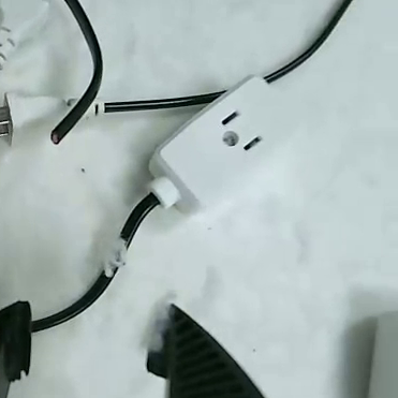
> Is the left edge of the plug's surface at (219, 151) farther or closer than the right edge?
closer
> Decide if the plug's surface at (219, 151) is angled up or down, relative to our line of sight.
up
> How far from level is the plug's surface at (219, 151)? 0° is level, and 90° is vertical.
4 degrees
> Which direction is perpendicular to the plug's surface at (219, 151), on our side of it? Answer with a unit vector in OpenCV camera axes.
x=0.26, y=-0.27, z=-0.93
